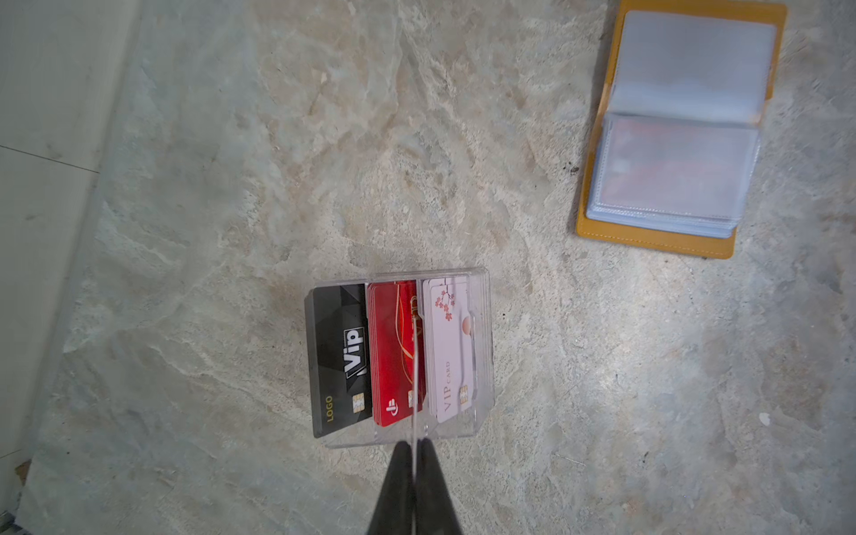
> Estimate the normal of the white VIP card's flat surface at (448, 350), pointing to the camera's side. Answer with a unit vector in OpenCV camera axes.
[0.69, -0.05, -0.72]
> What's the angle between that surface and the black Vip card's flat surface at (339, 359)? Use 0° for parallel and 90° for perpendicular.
4°
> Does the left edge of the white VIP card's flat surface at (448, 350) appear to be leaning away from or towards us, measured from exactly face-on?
towards
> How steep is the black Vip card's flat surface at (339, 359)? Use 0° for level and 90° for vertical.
45°
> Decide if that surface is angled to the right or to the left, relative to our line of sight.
right
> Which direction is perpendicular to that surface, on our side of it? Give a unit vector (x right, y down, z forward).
[0.64, -0.03, -0.77]
